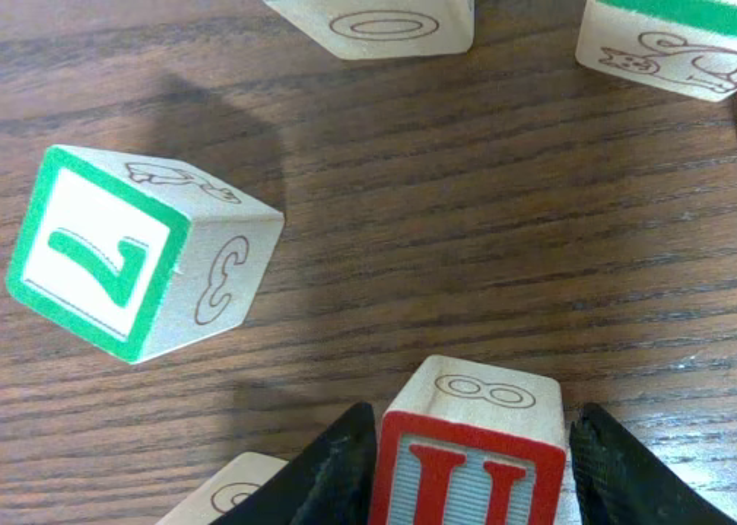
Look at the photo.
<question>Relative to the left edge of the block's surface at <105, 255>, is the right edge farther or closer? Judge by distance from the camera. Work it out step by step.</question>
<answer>Normal (right, down, forward): (-0.33, 0.10, -0.94)
Result: closer</answer>
